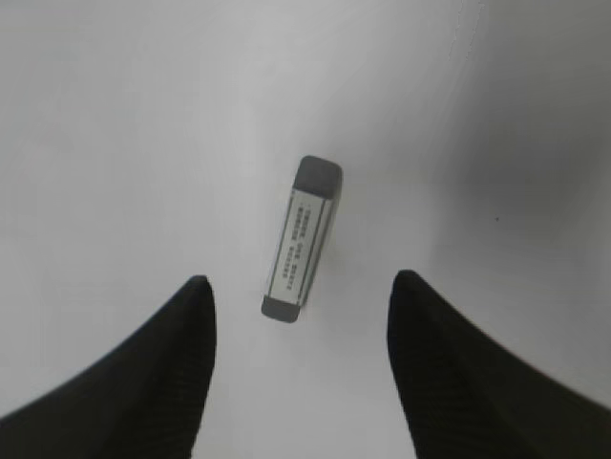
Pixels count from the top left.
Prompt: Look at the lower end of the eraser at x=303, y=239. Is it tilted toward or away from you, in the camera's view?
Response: Away from me.

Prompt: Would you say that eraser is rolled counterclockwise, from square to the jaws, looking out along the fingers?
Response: No.

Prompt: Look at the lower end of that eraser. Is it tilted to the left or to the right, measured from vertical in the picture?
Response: To the left.

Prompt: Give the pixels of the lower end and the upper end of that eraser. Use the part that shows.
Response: x=279, y=320 and x=326, y=160

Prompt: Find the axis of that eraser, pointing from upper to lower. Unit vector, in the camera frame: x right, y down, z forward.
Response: x=-0.27, y=0.91, z=0.32

